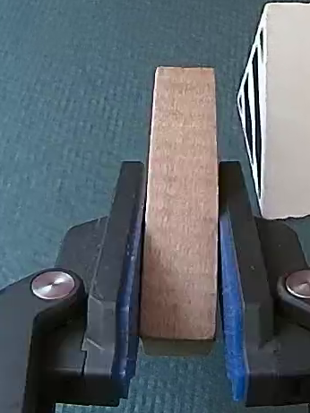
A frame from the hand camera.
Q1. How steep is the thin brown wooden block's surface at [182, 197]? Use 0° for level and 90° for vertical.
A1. 3°

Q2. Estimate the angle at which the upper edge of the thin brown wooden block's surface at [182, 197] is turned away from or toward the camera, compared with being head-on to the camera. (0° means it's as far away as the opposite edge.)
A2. Away by 25°

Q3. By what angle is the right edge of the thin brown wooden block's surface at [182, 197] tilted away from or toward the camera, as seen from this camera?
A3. Away by 4°

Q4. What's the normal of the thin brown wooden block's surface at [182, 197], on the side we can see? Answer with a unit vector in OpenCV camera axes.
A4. (0.03, -0.40, -0.92)

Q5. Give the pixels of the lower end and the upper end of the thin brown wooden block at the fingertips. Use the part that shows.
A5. [175, 346] and [188, 66]

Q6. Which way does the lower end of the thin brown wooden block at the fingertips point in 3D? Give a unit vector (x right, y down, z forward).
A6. (-0.07, 0.91, -0.40)

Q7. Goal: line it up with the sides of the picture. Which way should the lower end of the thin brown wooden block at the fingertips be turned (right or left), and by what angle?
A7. Turn it right by 3°

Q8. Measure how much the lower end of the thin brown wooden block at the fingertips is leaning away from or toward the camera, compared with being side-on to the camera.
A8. Toward by 26°

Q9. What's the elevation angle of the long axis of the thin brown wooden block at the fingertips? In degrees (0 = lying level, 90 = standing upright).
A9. 0°

